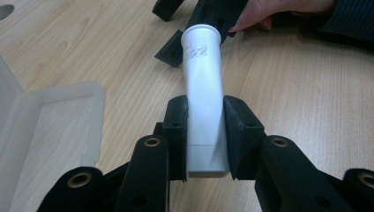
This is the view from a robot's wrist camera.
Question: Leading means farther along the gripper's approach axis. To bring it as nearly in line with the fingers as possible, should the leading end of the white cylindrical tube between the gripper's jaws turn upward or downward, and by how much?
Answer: turn it downward by 47 degrees

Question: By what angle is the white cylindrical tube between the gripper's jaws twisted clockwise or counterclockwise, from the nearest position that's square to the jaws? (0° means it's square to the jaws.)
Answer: counterclockwise by 2 degrees

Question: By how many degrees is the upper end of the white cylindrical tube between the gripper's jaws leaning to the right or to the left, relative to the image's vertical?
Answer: to the left by 4 degrees

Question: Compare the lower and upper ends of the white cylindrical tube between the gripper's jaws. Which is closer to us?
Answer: the lower end

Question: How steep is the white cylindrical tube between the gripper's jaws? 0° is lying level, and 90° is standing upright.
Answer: 6 degrees

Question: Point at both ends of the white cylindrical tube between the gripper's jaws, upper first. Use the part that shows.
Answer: (199,24) and (209,177)

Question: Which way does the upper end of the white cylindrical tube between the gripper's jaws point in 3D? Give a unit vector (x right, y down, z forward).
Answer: x=-0.02, y=-0.90, z=0.43

